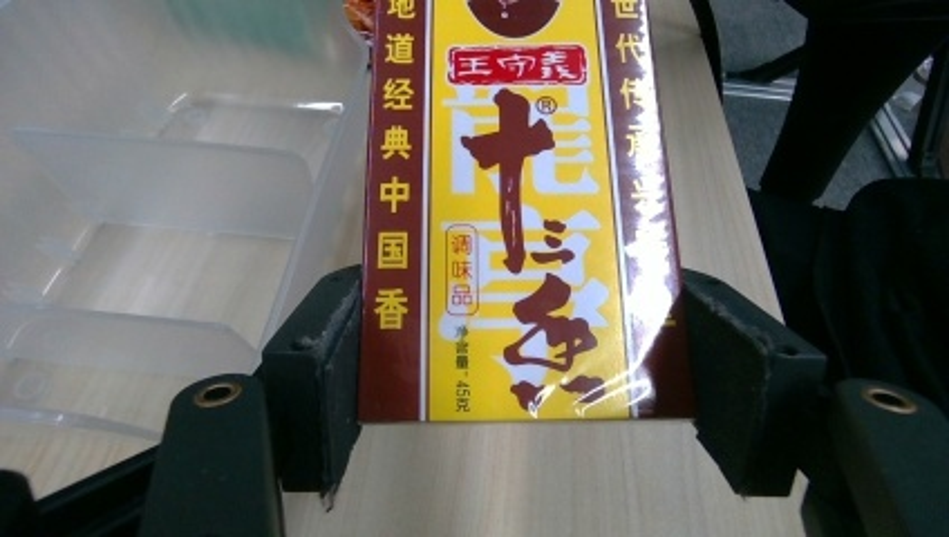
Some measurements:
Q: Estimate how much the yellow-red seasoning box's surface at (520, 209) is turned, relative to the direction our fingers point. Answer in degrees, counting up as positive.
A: 32
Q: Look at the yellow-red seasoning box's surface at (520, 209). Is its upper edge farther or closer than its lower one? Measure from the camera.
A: Farther
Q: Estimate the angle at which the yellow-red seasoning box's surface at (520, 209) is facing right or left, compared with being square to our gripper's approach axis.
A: Right by 2 deg
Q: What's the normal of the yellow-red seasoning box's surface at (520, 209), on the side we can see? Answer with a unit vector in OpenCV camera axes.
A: (0.02, -0.24, -0.97)
